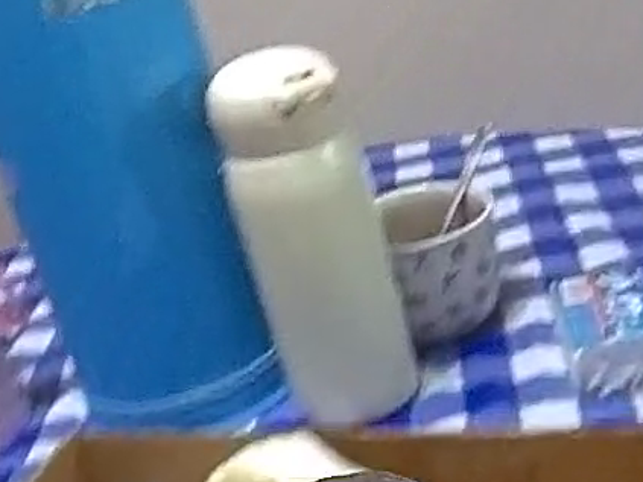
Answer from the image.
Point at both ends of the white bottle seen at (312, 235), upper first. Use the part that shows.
(261, 49) and (362, 422)
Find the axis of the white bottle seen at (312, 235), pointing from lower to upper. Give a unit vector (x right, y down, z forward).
x=-0.24, y=-0.90, z=-0.37
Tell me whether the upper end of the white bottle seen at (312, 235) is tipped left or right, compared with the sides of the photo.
left
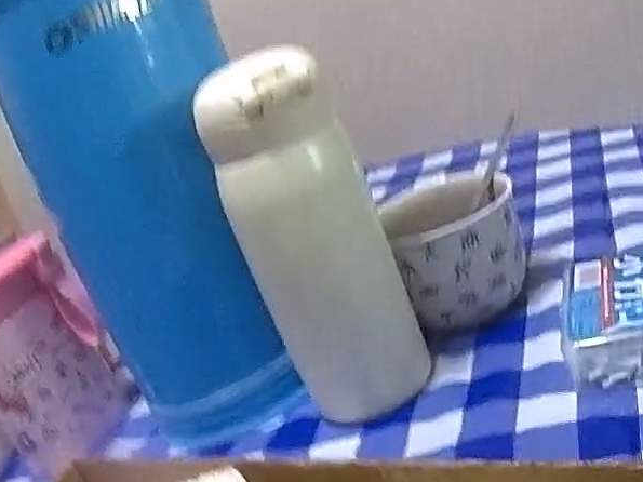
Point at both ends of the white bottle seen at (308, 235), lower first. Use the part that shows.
(387, 411) and (237, 59)
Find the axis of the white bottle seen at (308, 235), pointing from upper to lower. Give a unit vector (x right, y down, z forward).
x=0.39, y=0.87, z=0.31
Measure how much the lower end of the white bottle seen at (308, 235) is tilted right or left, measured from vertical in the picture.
right by 23°
